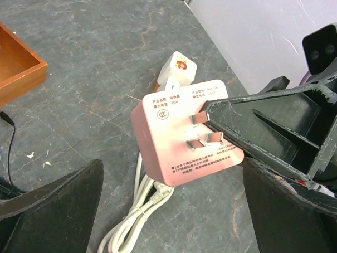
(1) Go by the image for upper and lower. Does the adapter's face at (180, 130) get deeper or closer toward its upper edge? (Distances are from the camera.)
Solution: Deeper.
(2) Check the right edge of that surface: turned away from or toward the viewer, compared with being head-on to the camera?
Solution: Away from the viewer.
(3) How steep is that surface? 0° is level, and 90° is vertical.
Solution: 26°.
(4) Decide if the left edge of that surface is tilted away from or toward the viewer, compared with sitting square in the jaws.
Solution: Toward the viewer.
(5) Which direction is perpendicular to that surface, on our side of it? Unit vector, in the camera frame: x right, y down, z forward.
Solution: (0.24, -0.16, -0.96)
